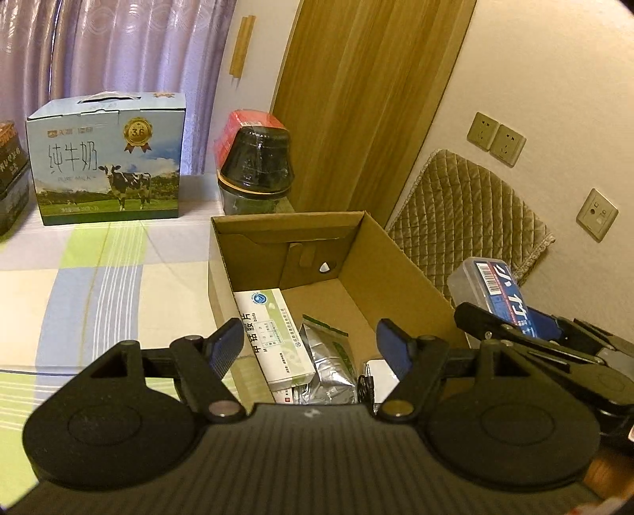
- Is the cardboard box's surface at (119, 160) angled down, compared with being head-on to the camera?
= yes
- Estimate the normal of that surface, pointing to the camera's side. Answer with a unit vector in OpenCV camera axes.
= (0.39, 0.67, -0.64)
